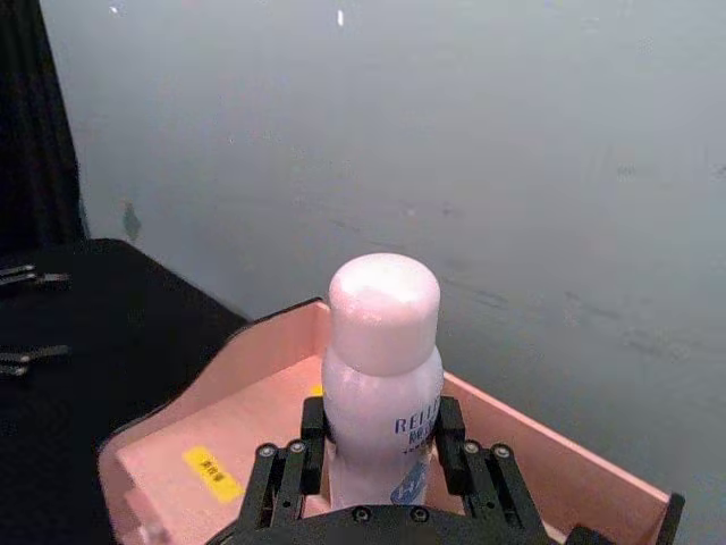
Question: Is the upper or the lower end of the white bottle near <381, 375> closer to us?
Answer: the upper end

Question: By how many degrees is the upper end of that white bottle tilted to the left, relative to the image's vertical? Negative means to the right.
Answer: -1

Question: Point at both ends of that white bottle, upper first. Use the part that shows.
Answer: <383, 253> and <378, 512>

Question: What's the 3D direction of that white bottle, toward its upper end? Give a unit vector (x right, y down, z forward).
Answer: x=0.00, y=-0.93, z=-0.36

